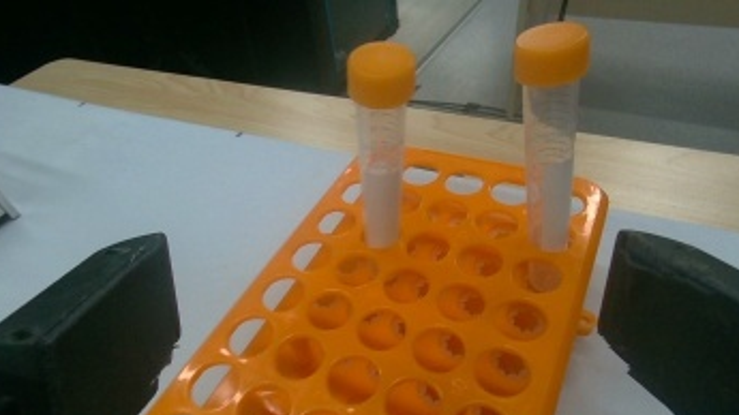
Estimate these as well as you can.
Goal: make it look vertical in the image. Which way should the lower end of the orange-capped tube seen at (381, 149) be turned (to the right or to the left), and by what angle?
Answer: 0 degrees.
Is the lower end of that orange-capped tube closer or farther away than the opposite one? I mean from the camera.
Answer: Farther away.
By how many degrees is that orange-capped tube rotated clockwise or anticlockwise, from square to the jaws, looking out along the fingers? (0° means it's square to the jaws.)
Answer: 4 degrees anticlockwise.
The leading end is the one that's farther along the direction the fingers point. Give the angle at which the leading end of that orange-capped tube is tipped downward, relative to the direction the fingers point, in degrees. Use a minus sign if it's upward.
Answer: 54
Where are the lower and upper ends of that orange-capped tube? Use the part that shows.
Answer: (382, 247) and (381, 43)
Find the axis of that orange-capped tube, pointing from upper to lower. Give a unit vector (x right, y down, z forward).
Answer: x=0.03, y=0.68, z=0.74
